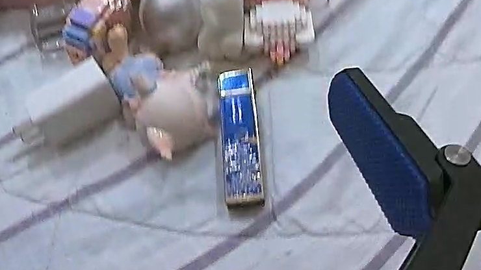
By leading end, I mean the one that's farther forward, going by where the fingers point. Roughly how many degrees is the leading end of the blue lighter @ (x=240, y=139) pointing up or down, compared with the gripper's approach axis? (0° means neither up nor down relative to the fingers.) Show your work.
Ends: upper (x=234, y=70); lower (x=244, y=208)
Axis, lower to upper (right, down, forward): [-0.08, -0.92, 0.38]
Fingers: [-0.18, -0.64, 0.75]
Result: Up by 27 deg.
